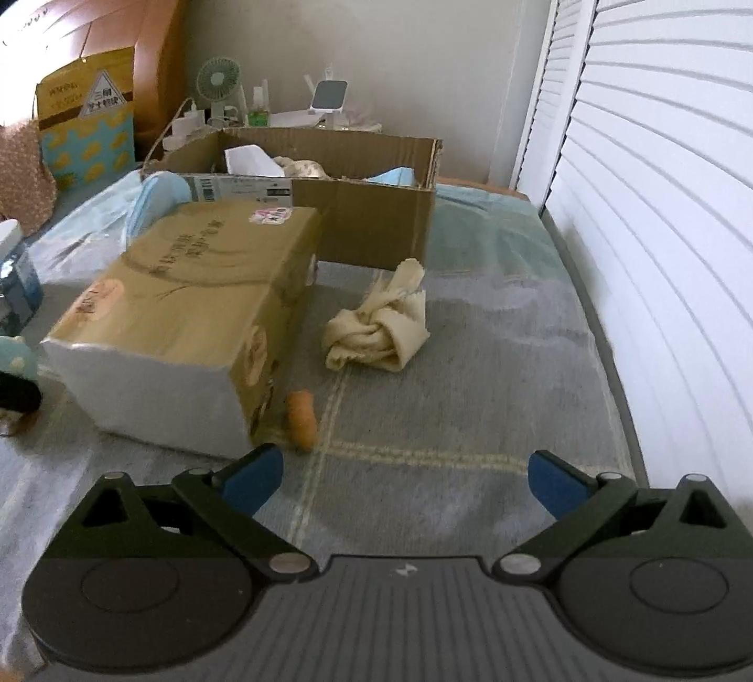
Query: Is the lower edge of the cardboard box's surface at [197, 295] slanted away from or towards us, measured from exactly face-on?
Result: towards us
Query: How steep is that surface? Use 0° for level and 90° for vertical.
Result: 4 degrees
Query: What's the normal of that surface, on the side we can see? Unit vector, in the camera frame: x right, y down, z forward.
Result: [0.10, -0.72, -0.68]
